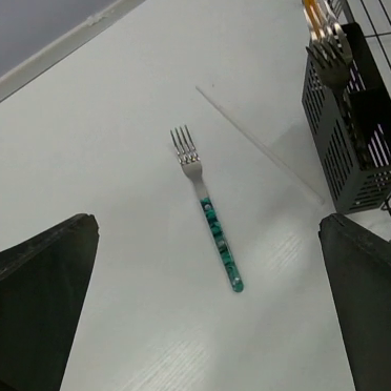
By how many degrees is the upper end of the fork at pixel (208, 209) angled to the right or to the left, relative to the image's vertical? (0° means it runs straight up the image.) Left by 21°.
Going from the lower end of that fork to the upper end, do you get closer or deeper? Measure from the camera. Deeper.
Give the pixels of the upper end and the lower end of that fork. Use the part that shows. (176, 128) and (240, 292)
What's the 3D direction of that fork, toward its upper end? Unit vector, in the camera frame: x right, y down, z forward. [-0.32, -0.85, 0.42]
